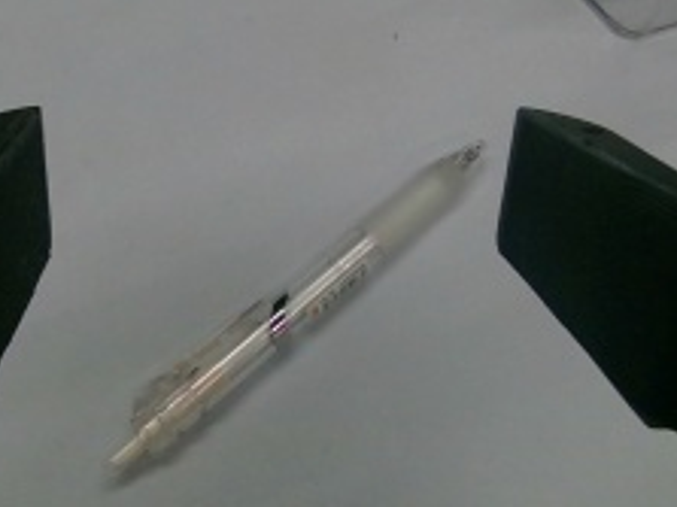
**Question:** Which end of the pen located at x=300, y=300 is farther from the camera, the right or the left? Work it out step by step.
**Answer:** Ends: left x=104, y=457; right x=486, y=149
Axis, right to left (right, down, forward): (-0.72, 0.58, -0.38)
Result: Right

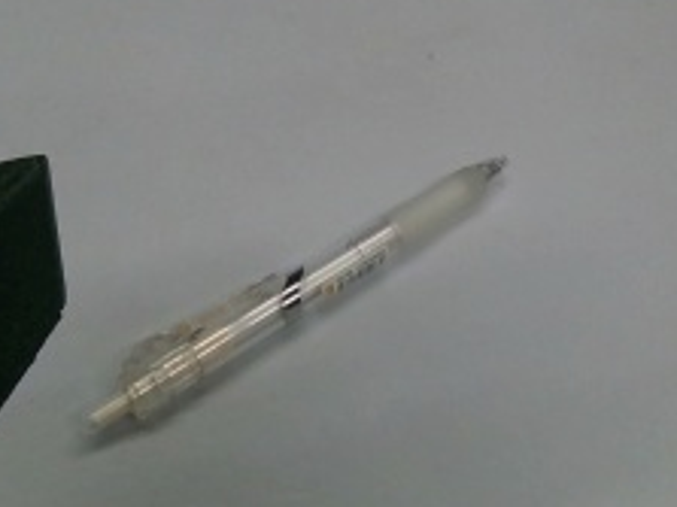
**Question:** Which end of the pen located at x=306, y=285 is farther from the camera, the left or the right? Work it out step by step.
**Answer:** Ends: left x=83, y=412; right x=510, y=167
Axis, right to left (right, down, forward): (-0.77, 0.43, -0.48)
Result: Right

